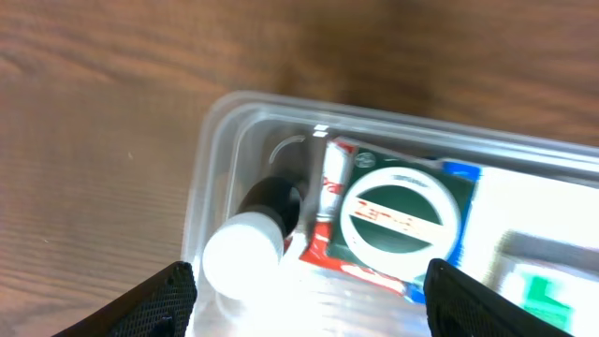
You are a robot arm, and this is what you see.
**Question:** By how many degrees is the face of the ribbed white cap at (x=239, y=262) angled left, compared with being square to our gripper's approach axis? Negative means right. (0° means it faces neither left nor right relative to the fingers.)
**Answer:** 3

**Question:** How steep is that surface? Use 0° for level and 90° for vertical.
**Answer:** 4 degrees.

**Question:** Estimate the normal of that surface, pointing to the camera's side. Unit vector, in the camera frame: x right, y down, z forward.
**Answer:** [-0.05, 0.03, -1.00]

